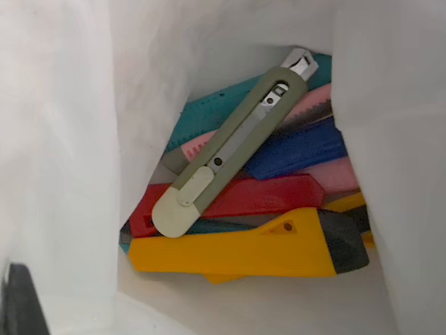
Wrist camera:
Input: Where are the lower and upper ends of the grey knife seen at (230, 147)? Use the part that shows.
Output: (159, 232) and (310, 51)
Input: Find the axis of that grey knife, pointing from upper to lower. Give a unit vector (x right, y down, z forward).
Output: [-0.63, 0.78, 0.01]
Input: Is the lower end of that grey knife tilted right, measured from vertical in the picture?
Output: No.
